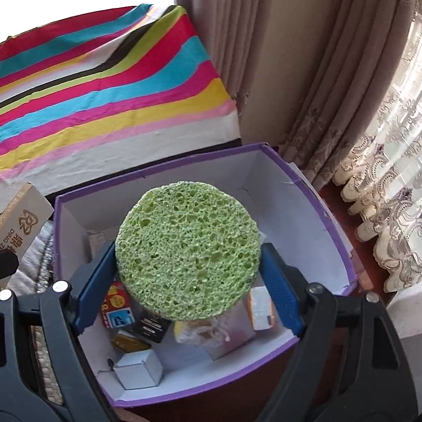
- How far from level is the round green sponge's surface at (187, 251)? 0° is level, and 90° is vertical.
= 8°
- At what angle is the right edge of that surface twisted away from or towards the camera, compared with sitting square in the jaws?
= 1° towards the camera
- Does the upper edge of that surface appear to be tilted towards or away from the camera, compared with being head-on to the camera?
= Away from the camera
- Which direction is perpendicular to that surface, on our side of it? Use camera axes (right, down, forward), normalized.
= (0.07, -0.39, -0.92)
